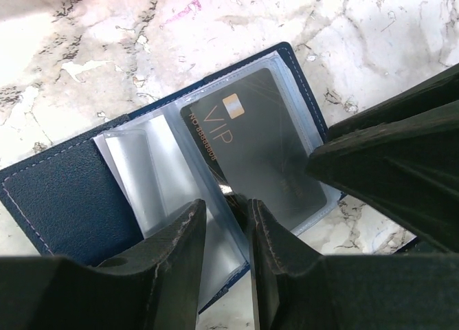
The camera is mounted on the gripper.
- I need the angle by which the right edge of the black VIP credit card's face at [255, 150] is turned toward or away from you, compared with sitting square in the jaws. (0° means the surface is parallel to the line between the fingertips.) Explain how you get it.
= Normal (right, down, forward): [0.31, 0.00, -0.95]
Line between the fingertips: [1.00, 0.00, -0.03]
Result: 20° away
